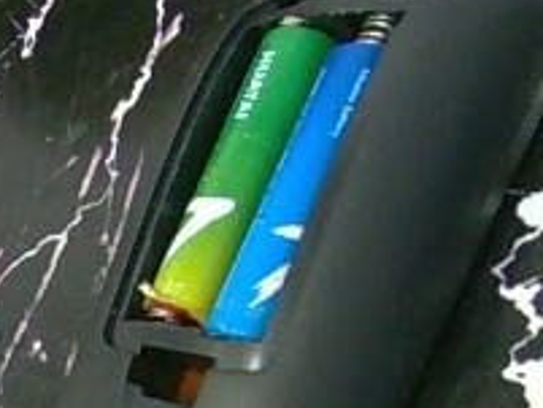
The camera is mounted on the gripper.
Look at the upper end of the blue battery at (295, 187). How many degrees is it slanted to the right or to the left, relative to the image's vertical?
Right by 23 degrees.
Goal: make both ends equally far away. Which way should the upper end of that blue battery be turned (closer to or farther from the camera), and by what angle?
Turn it closer to the camera by 23 degrees.
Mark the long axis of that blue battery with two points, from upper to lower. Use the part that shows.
(369, 13) and (229, 342)
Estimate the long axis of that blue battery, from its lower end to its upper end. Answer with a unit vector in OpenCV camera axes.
(0.30, -0.88, 0.37)
